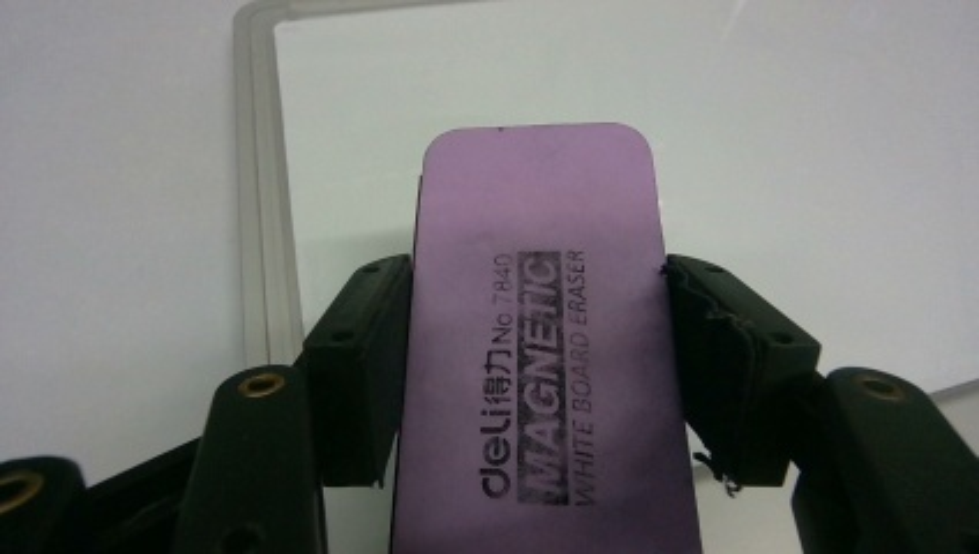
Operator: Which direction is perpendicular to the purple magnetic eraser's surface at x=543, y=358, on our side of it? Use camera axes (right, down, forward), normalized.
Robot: [-0.02, -0.42, -0.91]
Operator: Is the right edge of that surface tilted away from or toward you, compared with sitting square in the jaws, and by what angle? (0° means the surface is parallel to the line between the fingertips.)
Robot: Toward by 1 deg
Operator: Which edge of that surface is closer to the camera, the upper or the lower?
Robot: Lower
